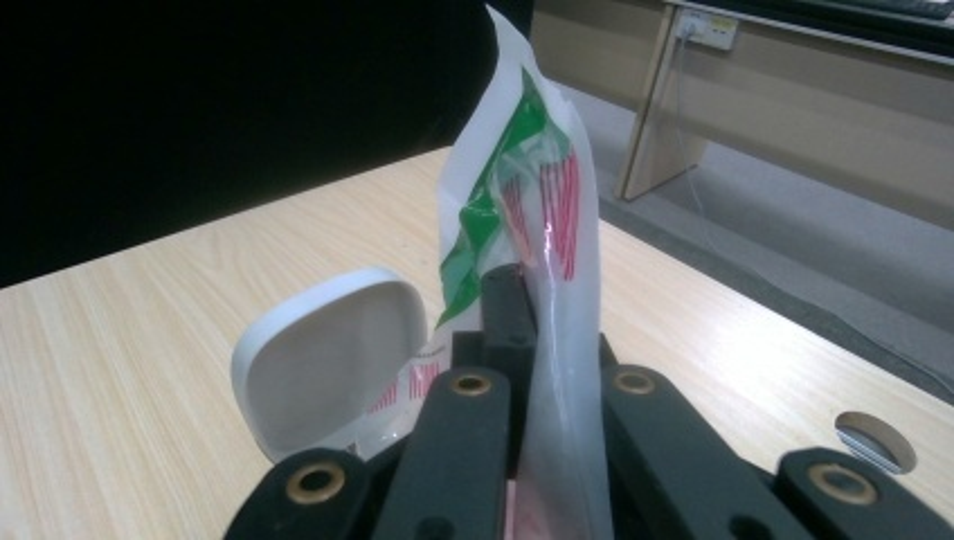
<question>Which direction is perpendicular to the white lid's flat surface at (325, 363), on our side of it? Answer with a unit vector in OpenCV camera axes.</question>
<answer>x=0.69, y=0.52, z=-0.51</answer>
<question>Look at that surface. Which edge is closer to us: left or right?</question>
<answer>The left edge</answer>
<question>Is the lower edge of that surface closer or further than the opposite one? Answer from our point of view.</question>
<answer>Further</answer>
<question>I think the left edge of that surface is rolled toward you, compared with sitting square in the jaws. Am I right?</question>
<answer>Yes</answer>
